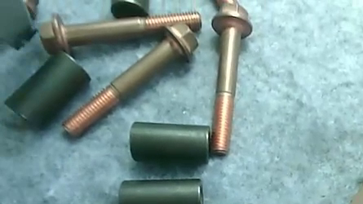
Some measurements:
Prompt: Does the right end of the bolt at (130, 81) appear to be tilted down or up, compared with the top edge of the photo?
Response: up

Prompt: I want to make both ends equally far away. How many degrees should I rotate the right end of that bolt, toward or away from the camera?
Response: turn it toward the camera by 5 deg

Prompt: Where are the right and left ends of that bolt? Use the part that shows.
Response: (192, 31) and (66, 132)

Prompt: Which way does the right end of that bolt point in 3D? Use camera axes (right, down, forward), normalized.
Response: x=0.76, y=-0.64, z=0.14

